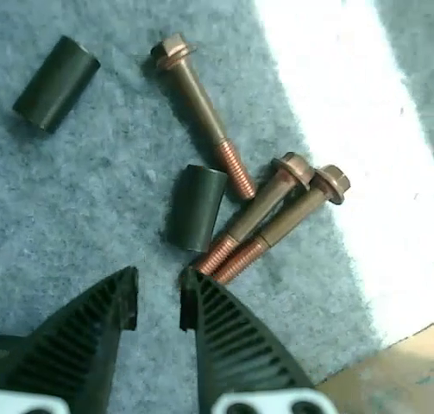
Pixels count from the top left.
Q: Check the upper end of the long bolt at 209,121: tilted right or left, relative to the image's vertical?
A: Left
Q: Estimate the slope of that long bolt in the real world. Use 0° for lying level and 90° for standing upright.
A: 4 deg
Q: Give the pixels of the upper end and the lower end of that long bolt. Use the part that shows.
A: 165,38 and 251,198
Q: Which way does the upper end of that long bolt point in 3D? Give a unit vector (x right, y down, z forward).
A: [-0.47, -0.83, -0.31]
